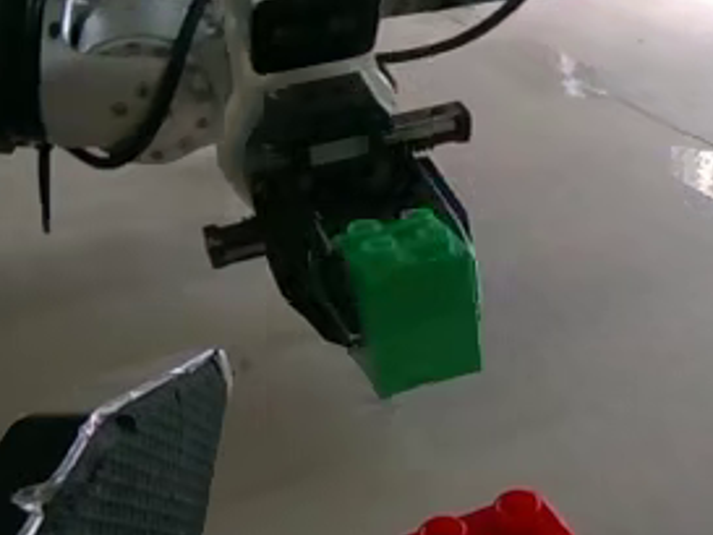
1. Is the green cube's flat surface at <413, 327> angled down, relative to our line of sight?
yes
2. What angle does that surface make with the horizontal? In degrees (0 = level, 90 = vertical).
87 deg
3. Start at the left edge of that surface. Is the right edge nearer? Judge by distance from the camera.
no
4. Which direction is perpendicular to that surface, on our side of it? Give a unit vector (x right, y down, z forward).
(0.17, 0.44, -0.88)
